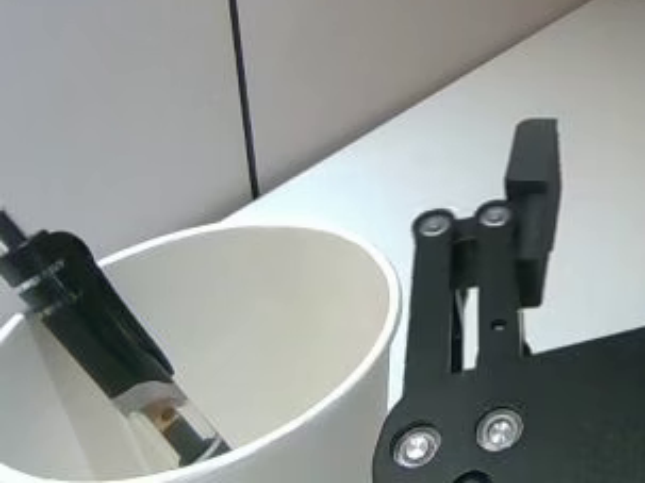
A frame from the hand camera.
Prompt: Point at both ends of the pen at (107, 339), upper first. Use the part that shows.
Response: (6, 206) and (206, 470)

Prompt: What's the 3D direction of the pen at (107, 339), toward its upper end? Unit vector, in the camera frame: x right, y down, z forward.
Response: [-0.55, -0.80, -0.23]

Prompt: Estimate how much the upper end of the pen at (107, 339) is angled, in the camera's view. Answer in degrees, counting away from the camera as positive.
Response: -11

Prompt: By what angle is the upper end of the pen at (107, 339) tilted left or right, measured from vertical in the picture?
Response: 37 degrees left

